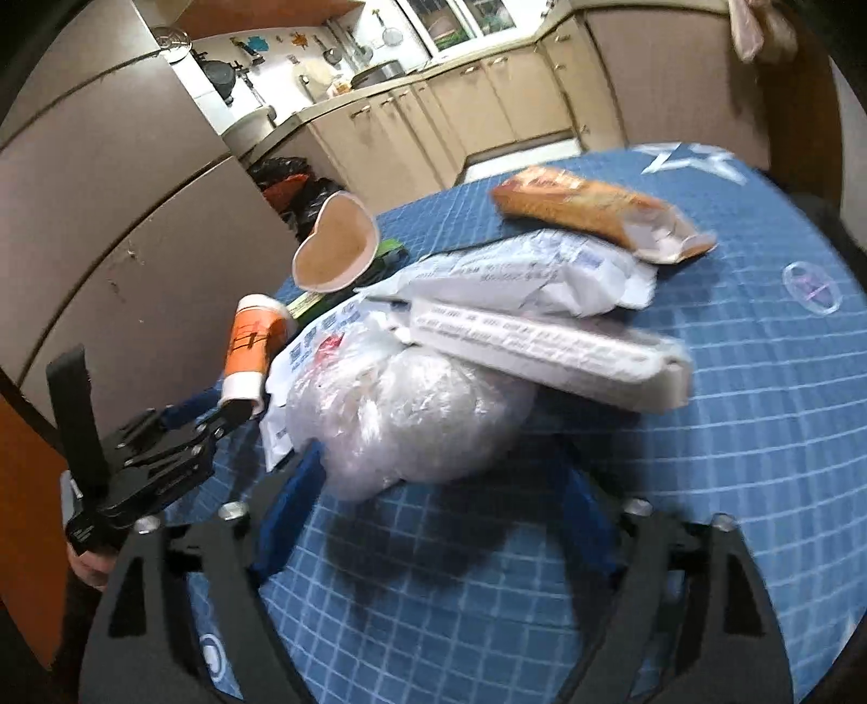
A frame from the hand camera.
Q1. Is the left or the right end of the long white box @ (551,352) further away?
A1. Left.

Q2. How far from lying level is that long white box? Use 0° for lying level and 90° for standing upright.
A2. 0°.

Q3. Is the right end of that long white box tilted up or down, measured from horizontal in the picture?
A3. Down.

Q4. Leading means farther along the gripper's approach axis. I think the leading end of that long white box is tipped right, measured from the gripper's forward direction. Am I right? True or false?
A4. False.

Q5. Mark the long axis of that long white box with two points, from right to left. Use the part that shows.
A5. (691,390) and (407,318)

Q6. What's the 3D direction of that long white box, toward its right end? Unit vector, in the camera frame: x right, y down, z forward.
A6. x=0.69, y=0.22, z=-0.69

